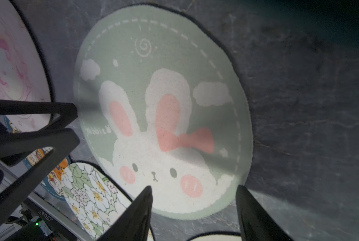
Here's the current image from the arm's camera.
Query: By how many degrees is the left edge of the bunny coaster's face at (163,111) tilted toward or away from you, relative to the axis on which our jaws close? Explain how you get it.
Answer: Normal (right, down, forward): x=-0.43, y=0.31, z=-0.85
Line between the fingertips: x=0.99, y=0.01, z=-0.10
Result: 20 degrees away
